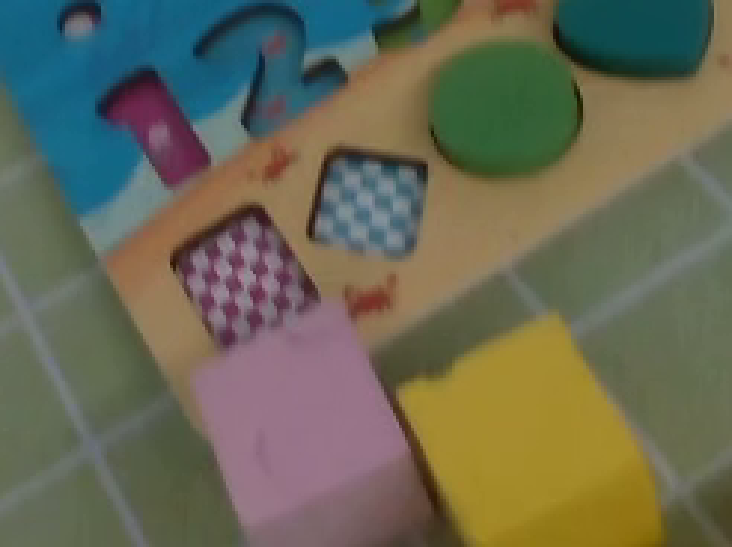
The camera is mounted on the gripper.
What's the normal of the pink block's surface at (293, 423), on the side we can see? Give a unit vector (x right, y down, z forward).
x=-0.21, y=-0.47, z=-0.86

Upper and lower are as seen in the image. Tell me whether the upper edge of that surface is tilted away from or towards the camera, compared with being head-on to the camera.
away

